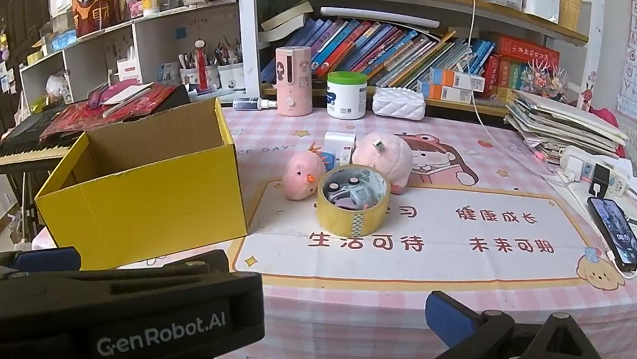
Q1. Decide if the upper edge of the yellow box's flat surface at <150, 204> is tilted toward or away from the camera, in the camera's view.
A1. toward the camera

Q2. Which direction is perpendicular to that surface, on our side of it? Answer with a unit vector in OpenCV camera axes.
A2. x=0.36, y=0.48, z=-0.80

